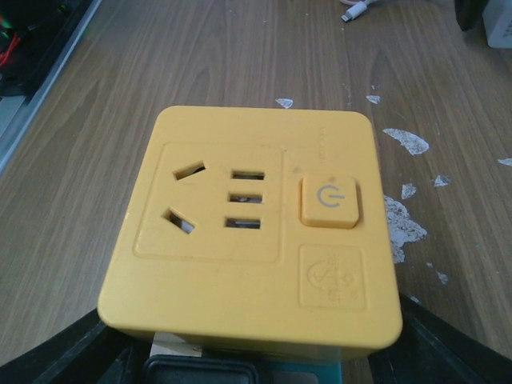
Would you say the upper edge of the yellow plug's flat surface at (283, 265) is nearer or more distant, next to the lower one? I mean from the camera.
more distant
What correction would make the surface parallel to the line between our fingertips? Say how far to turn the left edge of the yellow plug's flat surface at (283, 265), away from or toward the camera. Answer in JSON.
{"turn": "toward", "degrees": 2}
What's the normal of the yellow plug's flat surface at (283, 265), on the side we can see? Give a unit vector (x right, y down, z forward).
(-0.05, -0.52, -0.85)
